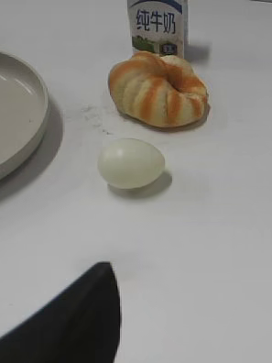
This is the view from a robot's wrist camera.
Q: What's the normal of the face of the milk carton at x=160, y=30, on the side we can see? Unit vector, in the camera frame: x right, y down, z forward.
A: (-0.15, 0.72, -0.67)
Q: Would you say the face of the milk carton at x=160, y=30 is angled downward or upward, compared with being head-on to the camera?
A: Downward
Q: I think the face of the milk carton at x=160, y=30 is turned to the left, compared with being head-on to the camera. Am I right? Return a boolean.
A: True
